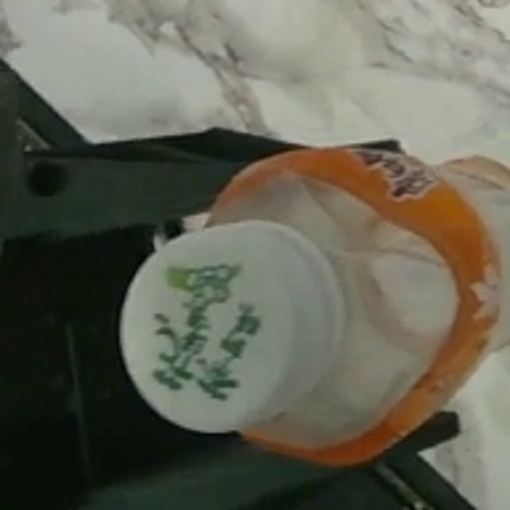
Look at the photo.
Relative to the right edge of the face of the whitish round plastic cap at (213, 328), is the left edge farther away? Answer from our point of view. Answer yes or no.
Yes
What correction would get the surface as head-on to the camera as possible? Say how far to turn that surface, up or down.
Turn it 7° up
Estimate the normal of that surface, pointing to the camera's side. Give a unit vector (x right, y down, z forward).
x=-0.31, y=0.05, z=-0.95
